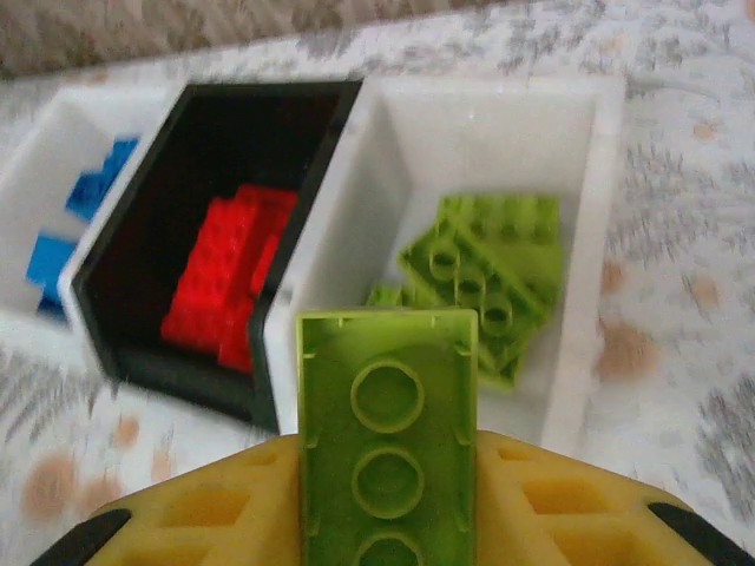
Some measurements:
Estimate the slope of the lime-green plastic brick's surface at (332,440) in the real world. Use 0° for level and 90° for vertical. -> 29 deg
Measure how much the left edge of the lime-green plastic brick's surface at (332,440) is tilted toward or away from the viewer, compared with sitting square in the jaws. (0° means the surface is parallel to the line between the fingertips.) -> 0 deg
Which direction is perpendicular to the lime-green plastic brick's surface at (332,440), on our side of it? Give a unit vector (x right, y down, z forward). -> (-0.01, -0.03, -1.00)
